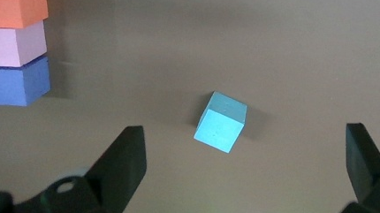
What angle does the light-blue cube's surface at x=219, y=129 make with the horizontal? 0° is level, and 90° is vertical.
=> 2 degrees
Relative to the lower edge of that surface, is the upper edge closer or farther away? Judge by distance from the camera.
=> closer
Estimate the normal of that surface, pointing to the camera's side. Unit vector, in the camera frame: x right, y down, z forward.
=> [-0.23, 0.47, -0.85]
